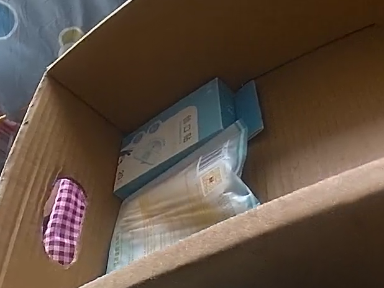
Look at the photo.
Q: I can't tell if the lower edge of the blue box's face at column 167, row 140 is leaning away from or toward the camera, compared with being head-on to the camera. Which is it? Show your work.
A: Normal (right, down, forward): [-0.63, -0.59, -0.50]
Result: toward
